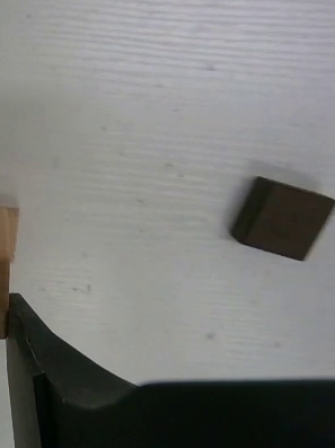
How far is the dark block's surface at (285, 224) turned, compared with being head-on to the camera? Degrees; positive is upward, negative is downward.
-18
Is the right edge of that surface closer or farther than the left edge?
Farther.
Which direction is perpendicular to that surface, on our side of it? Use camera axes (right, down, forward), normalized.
x=0.26, y=0.28, z=-0.93
